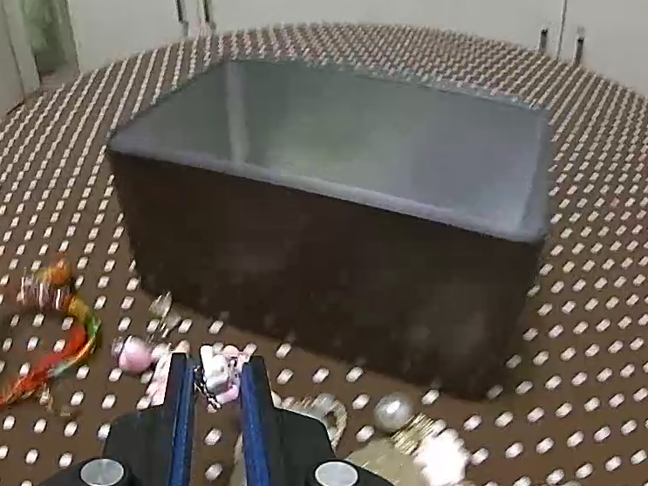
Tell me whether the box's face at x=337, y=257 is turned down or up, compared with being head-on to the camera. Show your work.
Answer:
Normal (right, down, forward): [-0.35, 0.57, -0.74]
Result: down
